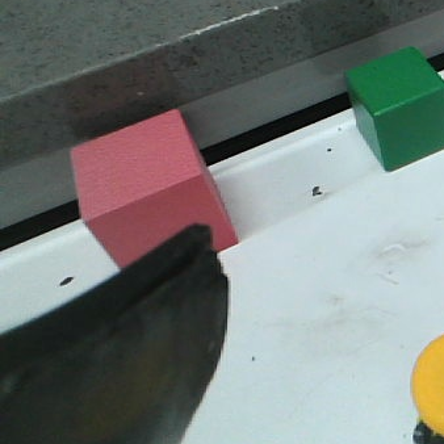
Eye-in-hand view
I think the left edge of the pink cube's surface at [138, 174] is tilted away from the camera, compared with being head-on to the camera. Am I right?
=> yes
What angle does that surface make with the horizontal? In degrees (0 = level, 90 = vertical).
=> 1°
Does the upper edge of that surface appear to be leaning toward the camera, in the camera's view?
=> no
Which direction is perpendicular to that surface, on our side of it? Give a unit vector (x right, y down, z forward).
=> x=-0.33, y=-0.63, z=-0.70
